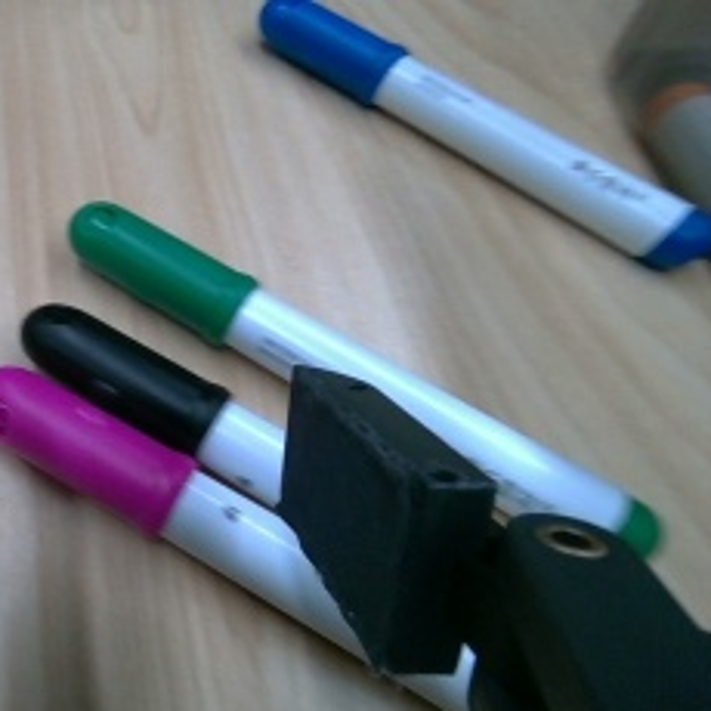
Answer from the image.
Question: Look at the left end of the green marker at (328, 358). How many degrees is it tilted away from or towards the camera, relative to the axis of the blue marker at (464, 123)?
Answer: Towards by 7 deg

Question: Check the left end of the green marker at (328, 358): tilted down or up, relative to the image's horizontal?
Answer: Up

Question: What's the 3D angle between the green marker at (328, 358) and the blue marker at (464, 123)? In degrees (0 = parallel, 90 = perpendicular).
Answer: 11 deg

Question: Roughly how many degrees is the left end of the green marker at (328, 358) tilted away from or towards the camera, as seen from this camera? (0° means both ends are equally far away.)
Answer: Towards by 2 deg

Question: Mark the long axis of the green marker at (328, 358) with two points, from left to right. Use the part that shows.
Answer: (71, 222) and (665, 537)

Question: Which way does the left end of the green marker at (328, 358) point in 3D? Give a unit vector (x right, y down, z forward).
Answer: x=-0.87, y=-0.49, z=-0.05

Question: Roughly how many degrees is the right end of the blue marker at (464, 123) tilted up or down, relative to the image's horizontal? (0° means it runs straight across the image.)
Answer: Down by 28 deg

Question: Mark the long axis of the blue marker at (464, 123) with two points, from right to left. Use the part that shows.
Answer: (708, 252) and (260, 14)

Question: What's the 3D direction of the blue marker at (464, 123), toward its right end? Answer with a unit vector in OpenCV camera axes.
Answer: x=0.79, y=0.61, z=-0.07

